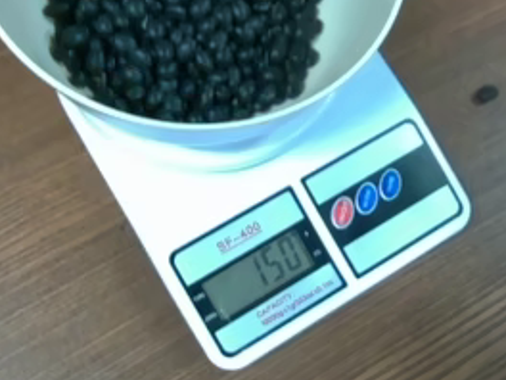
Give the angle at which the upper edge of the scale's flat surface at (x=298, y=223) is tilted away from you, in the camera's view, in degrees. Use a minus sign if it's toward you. 7
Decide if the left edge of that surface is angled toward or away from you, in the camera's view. toward
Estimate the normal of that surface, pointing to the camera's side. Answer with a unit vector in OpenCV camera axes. x=0.15, y=-0.17, z=-0.97
